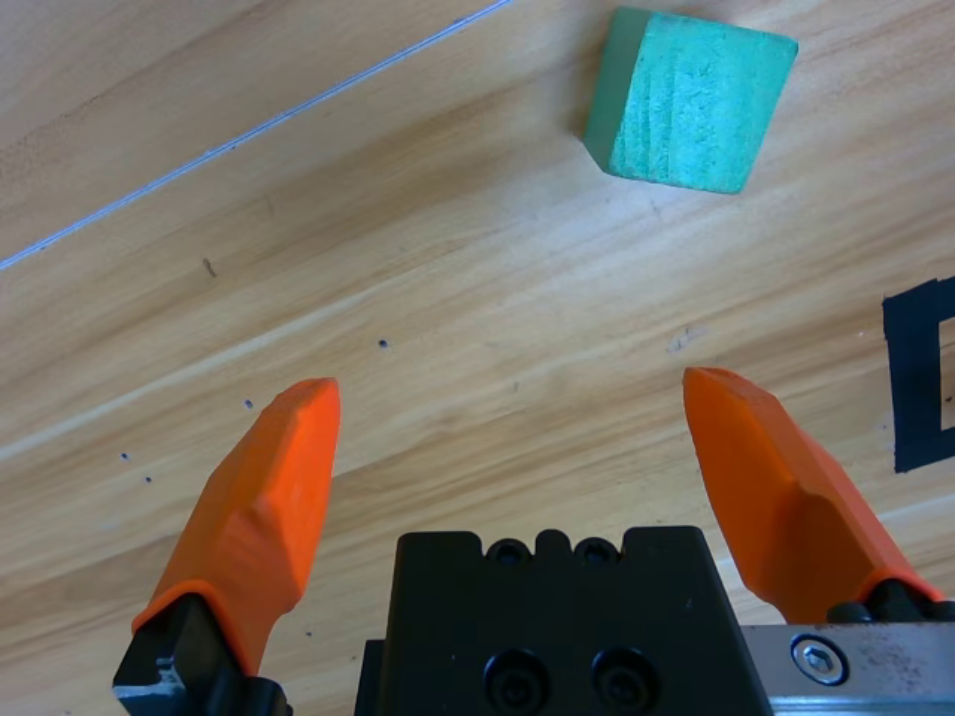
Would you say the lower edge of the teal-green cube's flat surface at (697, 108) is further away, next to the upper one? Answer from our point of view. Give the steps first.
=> Normal (right, down, forward): [-0.01, 0.53, -0.85]
Result: yes
